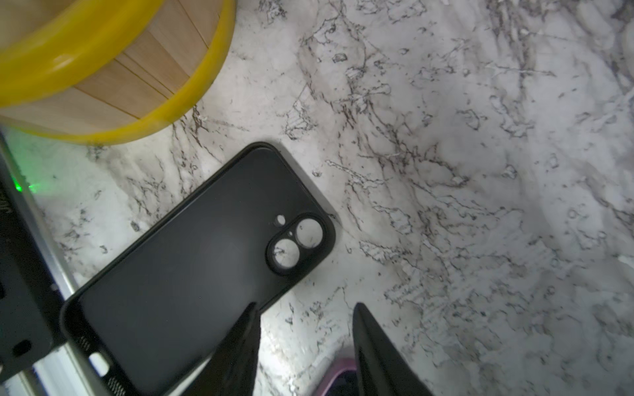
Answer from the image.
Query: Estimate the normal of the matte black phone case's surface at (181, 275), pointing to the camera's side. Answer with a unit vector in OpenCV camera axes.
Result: (0.05, 0.02, -1.00)
